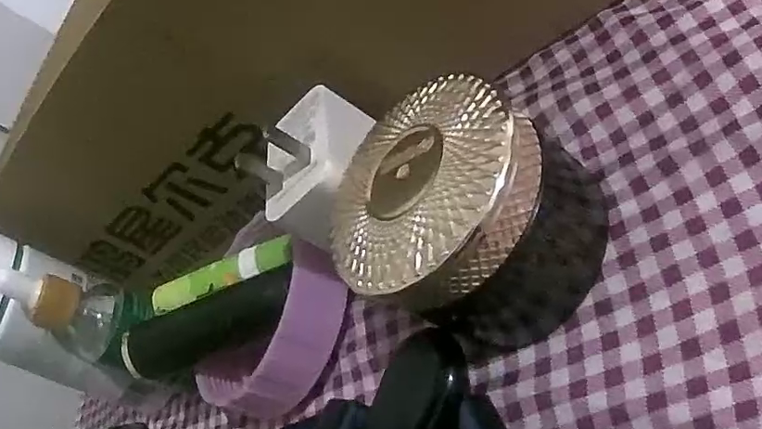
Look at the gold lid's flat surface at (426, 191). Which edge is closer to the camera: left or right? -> The right edge
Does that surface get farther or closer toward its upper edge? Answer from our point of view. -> Farther
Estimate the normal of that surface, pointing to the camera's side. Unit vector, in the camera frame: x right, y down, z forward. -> (-0.72, -0.37, -0.59)
